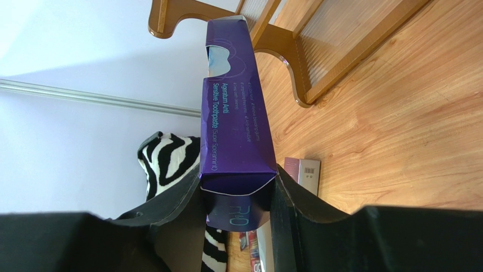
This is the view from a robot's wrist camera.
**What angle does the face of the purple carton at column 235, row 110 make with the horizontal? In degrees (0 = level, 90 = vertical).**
74°

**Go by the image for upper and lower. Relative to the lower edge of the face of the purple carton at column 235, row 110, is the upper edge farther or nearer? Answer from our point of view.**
farther

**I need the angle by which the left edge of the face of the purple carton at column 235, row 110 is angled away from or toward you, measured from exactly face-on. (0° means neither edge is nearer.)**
toward by 1°

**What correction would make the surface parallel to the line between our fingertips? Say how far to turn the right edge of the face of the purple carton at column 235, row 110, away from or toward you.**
turn it toward me by 2°

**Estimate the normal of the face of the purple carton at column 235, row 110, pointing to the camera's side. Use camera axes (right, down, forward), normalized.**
x=0.03, y=-0.67, z=-0.74

